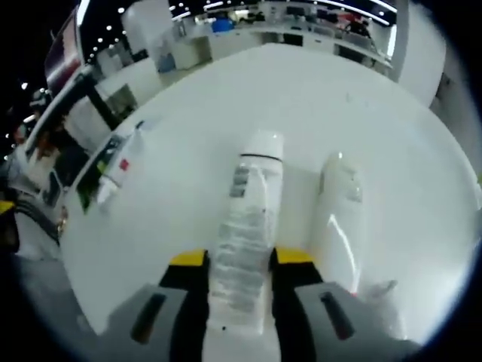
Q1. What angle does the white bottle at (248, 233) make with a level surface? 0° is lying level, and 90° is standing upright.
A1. 8 degrees

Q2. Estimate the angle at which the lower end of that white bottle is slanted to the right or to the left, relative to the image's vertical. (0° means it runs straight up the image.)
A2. to the left by 11 degrees

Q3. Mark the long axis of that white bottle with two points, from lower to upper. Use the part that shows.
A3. (226, 331) and (264, 130)

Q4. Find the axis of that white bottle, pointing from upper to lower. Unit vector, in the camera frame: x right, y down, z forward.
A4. [-0.19, 0.91, -0.37]

